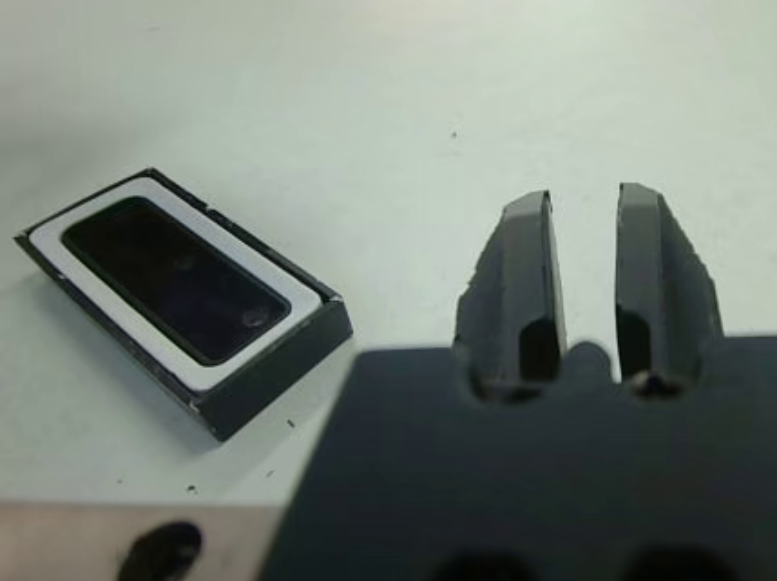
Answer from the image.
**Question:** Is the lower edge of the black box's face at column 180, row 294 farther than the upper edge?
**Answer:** nope

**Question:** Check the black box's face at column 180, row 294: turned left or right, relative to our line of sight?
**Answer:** left

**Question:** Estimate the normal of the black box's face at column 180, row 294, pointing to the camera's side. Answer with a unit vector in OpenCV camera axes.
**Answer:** (-0.12, -0.65, -0.75)

